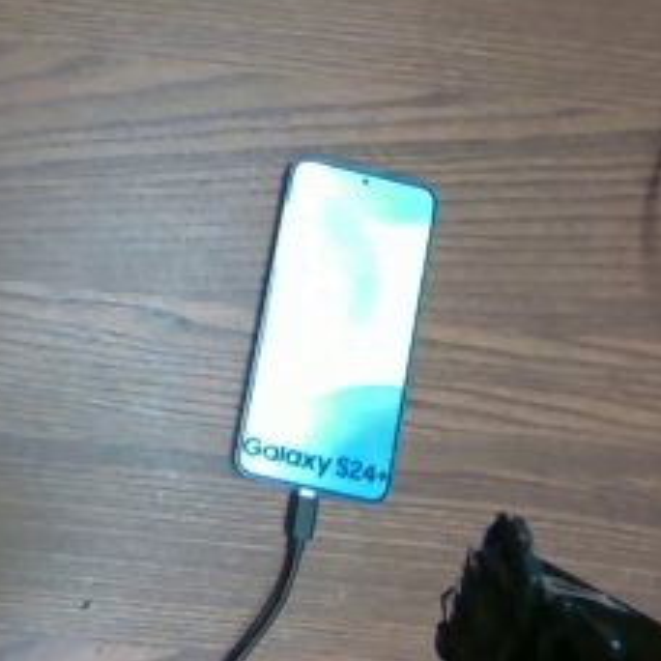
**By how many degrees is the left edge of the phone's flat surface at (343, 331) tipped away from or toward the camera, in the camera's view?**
20 degrees toward

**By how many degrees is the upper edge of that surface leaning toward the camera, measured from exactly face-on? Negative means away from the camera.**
-4

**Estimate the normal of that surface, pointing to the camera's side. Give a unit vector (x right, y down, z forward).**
[0.34, -0.07, -0.94]

